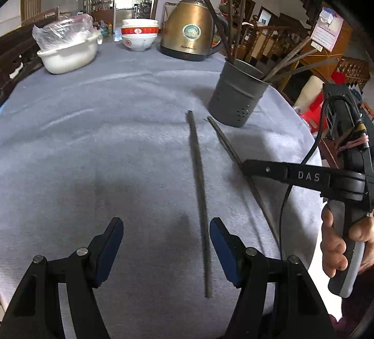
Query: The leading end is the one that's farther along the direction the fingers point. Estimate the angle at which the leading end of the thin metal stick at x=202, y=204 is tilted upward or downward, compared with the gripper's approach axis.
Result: Upward by 47 deg.
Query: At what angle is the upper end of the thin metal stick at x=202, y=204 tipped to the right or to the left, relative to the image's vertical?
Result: To the left by 6 deg.
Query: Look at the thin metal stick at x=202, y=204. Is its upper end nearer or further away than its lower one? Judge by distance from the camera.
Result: Further away.
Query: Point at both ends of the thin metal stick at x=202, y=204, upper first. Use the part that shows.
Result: x=188, y=110 and x=207, y=298
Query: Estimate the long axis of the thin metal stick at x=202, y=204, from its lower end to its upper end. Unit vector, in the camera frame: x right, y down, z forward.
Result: [-0.08, -0.86, 0.51]
